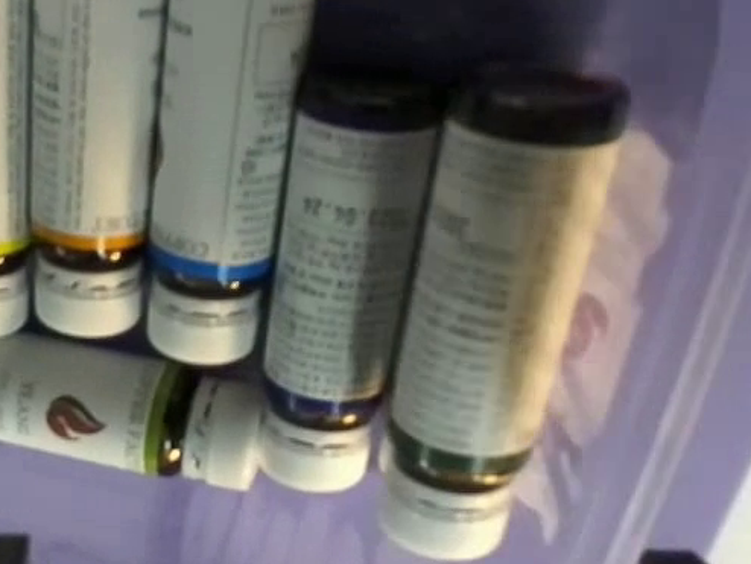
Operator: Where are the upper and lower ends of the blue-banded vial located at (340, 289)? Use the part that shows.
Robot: (370, 74) and (311, 491)
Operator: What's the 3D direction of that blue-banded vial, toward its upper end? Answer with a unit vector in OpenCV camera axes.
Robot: [0.13, -0.91, -0.39]
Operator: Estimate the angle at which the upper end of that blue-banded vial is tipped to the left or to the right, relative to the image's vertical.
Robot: 8° right
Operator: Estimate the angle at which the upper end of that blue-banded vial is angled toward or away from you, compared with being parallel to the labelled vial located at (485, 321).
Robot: 1° away
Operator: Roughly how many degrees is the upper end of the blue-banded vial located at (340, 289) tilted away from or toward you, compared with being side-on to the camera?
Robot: 24° toward
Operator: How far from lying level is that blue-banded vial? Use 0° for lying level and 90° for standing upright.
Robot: 0°
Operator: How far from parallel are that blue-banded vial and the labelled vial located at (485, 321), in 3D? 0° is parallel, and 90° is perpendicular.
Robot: 2°
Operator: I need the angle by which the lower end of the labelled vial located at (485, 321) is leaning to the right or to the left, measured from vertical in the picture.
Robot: 14° left
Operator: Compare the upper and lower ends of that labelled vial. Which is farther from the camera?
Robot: lower
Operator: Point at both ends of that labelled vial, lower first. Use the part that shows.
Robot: (426, 556) and (548, 68)
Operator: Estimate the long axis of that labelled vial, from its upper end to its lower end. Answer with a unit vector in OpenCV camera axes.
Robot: [-0.15, 0.90, 0.41]
